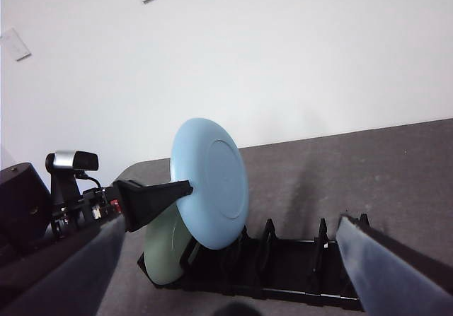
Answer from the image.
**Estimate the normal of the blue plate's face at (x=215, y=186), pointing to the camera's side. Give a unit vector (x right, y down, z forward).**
[0.86, -0.21, -0.46]

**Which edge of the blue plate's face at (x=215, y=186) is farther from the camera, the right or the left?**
right

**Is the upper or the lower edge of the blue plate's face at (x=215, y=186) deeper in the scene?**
upper

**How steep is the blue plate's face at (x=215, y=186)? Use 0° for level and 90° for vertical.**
86°

